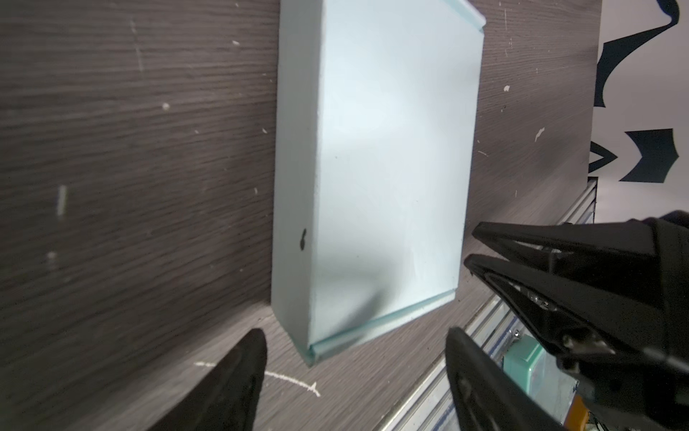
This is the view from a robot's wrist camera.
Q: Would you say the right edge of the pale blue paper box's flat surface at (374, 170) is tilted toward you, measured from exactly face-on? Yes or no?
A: No
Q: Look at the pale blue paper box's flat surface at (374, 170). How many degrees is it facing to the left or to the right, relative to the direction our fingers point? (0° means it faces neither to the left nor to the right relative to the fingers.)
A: To the right by 37 degrees
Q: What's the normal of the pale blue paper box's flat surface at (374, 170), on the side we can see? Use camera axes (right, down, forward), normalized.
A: (0.56, 0.14, -0.81)
